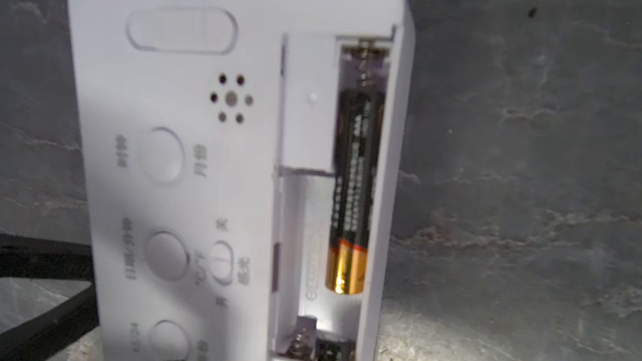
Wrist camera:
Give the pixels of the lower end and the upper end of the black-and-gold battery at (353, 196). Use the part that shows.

(344, 294) and (362, 87)

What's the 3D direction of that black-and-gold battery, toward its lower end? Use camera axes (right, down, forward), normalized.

x=-0.07, y=1.00, z=0.05

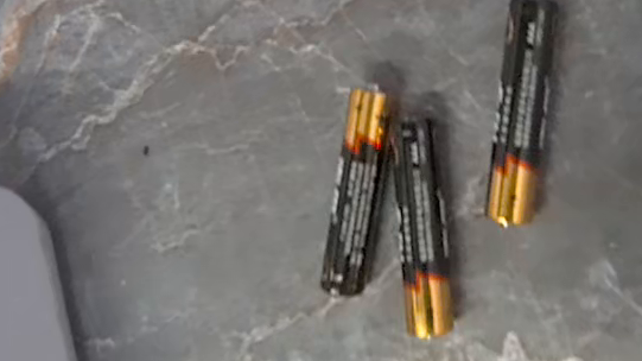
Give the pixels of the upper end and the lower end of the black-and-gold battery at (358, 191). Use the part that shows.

(372, 89) and (343, 294)

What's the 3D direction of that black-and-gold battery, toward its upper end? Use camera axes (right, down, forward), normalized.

x=0.14, y=-0.98, z=-0.13

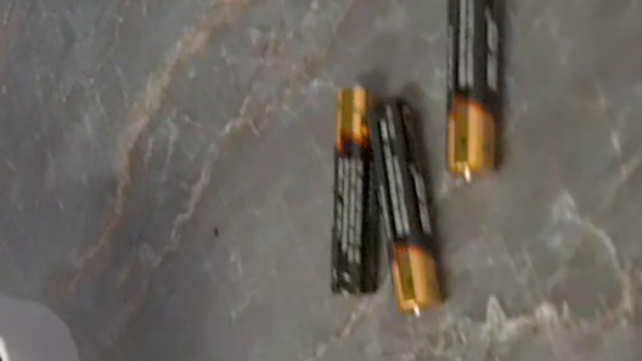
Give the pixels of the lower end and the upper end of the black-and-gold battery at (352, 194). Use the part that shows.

(352, 294) and (353, 87)

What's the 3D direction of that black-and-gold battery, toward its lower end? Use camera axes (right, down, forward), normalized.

x=-0.02, y=0.98, z=-0.19

